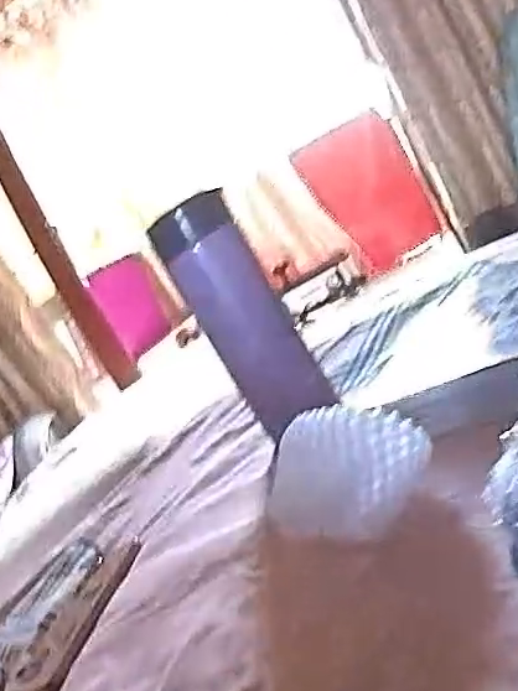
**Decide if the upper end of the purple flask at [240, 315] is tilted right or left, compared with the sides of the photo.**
Left

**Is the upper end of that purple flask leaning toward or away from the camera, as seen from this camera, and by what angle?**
6° toward

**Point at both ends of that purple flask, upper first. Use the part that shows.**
[176, 207] and [309, 421]

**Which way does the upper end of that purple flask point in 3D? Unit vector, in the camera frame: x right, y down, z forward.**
(-0.56, -0.82, -0.14)

